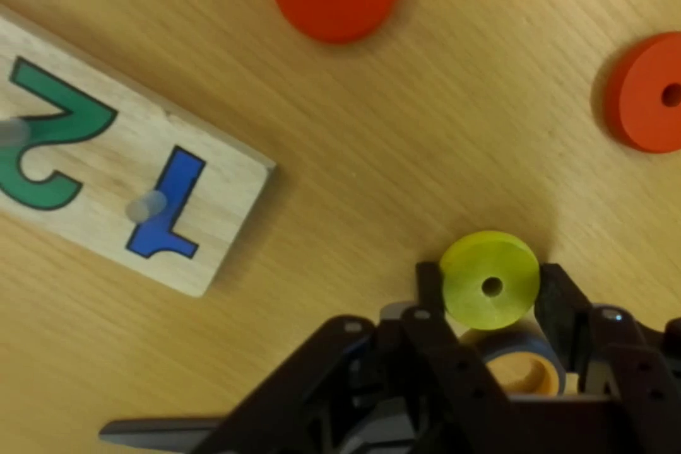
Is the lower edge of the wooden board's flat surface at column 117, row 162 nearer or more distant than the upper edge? More distant
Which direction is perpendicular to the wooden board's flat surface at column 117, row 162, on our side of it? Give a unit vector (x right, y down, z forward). [-0.06, 0.34, -0.94]
